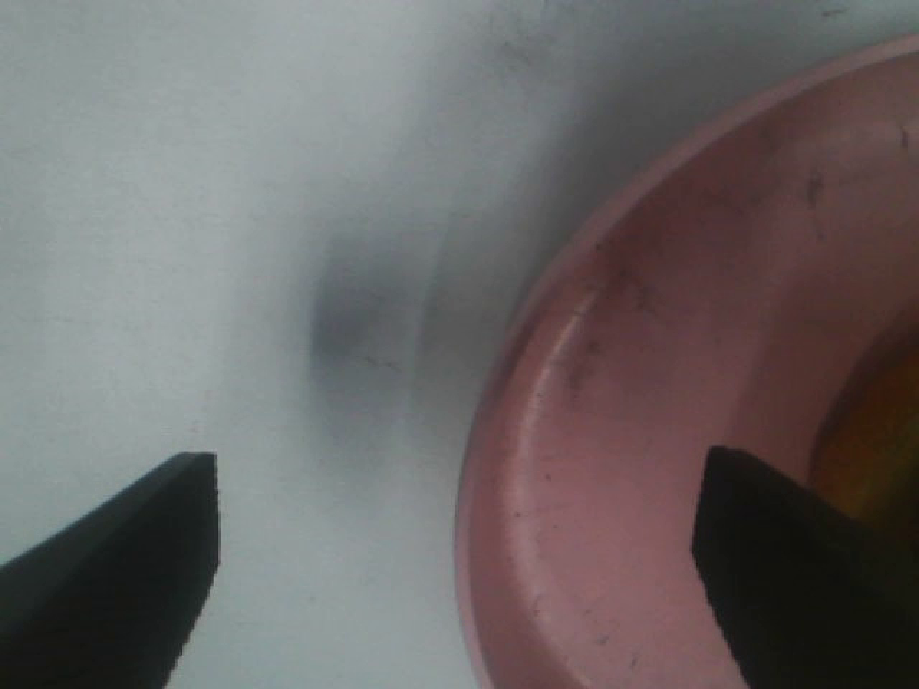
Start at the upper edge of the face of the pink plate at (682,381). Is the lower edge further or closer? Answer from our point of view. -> Further.
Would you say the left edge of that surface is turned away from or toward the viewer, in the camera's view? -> Toward.
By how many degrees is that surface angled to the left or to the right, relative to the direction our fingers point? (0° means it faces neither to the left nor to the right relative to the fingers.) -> 4 degrees right.
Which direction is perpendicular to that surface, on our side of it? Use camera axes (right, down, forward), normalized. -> [0.10, 0.33, -0.94]
